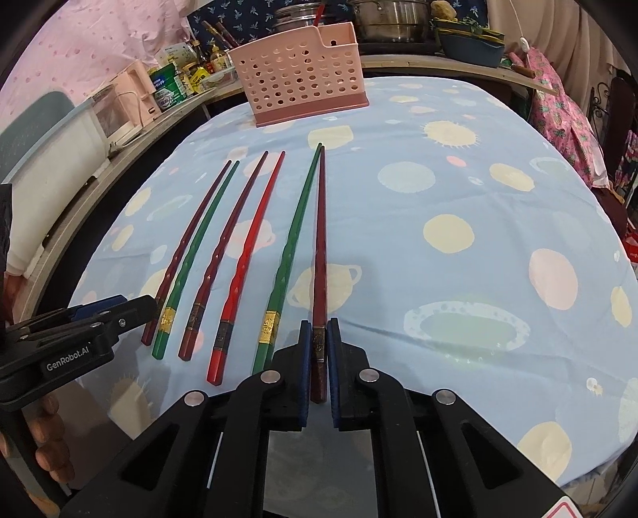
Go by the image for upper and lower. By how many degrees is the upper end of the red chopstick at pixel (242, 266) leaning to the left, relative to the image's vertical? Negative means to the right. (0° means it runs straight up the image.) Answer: -17
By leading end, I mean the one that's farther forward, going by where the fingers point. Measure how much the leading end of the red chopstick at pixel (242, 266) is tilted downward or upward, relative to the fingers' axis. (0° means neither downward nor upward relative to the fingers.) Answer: 40 degrees up
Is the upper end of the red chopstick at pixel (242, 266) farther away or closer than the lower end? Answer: Farther away
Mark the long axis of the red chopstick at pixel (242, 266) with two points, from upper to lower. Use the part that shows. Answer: (284, 151) and (213, 385)
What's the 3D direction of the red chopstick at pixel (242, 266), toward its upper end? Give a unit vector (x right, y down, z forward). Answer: x=0.08, y=-0.80, z=0.60
